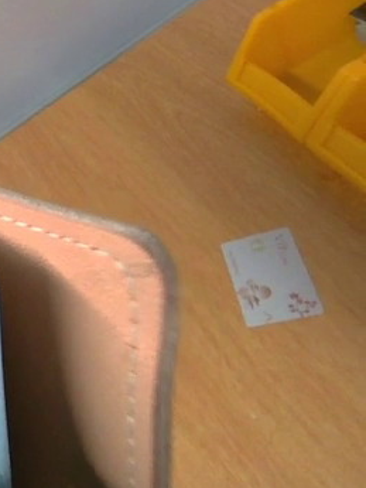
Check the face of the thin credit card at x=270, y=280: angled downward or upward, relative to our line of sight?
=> Upward
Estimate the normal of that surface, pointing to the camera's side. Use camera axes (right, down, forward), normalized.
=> x=-0.21, y=-0.54, z=-0.82
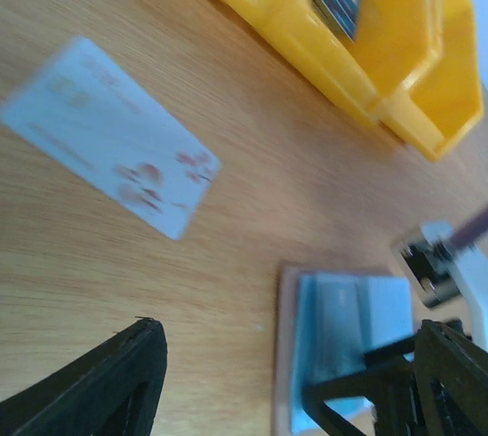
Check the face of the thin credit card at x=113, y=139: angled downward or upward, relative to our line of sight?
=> Upward
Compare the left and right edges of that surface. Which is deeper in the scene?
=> The right edge
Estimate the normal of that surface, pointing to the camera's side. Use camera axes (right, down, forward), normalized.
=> x=0.64, y=-0.13, z=-0.75
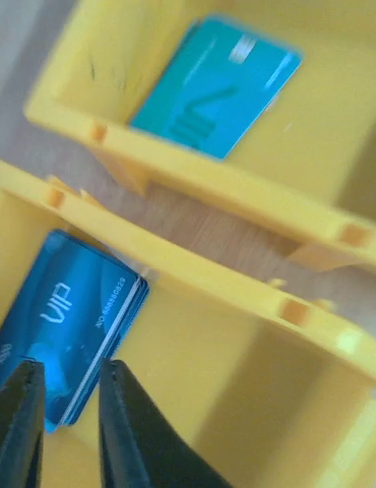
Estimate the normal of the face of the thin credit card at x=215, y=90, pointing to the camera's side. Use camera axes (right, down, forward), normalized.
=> x=-0.07, y=-0.16, z=-0.99
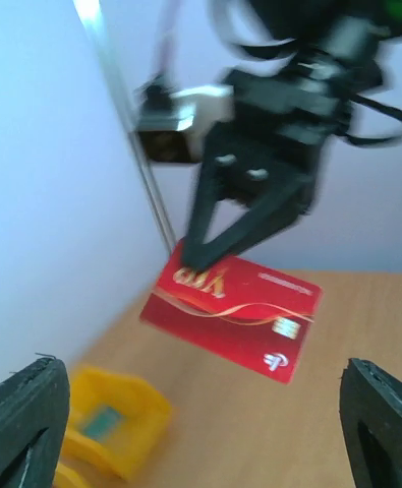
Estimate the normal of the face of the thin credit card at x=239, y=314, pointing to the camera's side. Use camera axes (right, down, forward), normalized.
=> x=-0.14, y=-0.39, z=-0.91
